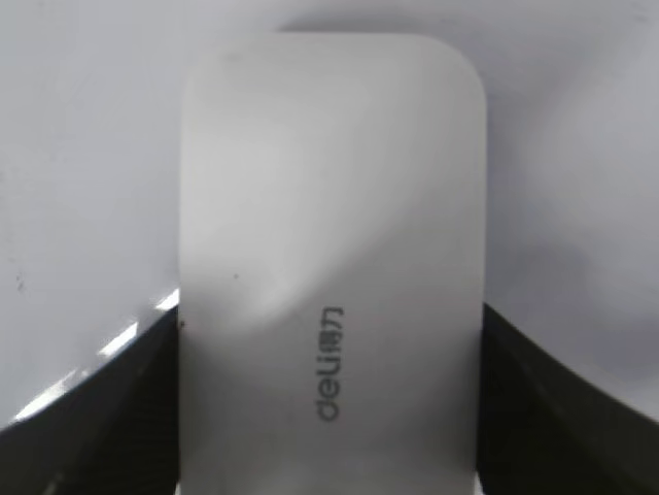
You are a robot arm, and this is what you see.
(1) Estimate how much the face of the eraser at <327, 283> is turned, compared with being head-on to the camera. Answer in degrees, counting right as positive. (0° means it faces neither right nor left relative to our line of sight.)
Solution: 1
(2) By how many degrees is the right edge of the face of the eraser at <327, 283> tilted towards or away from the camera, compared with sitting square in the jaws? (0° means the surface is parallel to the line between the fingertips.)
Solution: 0 deg
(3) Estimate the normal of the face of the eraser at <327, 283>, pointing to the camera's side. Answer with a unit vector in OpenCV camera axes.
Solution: [0.02, 0.04, -1.00]
